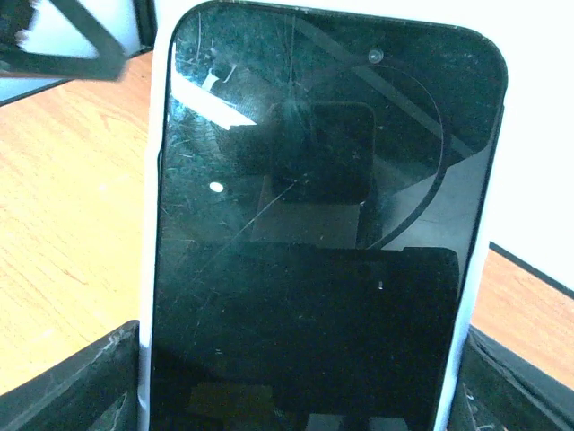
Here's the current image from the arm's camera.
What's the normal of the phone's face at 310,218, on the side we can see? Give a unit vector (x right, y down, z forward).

(0.00, 0.13, -0.99)

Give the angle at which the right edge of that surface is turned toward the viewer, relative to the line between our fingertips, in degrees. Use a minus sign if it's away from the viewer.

-1

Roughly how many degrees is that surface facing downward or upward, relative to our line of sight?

down by 8°

